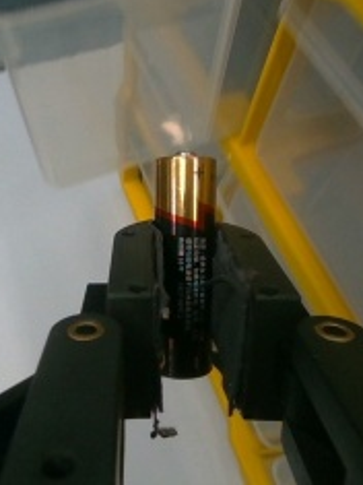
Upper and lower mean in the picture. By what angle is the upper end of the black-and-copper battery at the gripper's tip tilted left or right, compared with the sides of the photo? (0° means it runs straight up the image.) 1 degree left
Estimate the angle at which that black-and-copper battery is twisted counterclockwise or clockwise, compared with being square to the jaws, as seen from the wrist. 1 degree counterclockwise
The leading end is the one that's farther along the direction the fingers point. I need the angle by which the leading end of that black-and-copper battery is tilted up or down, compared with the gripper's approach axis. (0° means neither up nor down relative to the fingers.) 69 degrees up
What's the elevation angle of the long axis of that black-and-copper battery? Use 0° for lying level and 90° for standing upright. 24 degrees
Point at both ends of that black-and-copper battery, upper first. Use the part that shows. (186, 153) and (191, 377)
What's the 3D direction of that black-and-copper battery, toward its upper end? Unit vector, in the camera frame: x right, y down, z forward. (-0.02, -1.00, 0.03)
